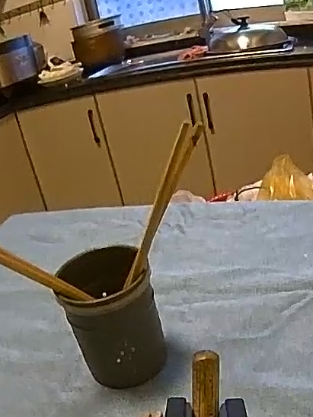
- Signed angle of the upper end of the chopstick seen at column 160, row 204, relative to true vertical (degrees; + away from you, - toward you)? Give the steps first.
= Ends: upper column 194, row 121; lower column 128, row 288
Axis, lower to upper (right, down, forward): [0.35, -0.91, -0.24]
Up: [-0.20, -0.89, -0.42]
Result: 8
